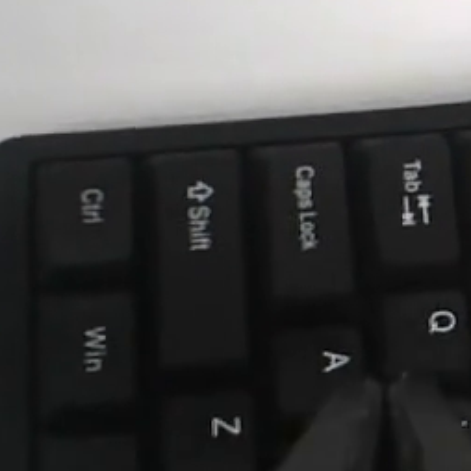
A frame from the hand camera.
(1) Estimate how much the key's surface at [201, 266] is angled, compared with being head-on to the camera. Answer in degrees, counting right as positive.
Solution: -9
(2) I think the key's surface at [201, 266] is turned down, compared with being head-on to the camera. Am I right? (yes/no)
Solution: no
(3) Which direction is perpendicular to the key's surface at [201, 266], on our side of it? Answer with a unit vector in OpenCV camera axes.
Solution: (-0.12, -0.28, -0.95)
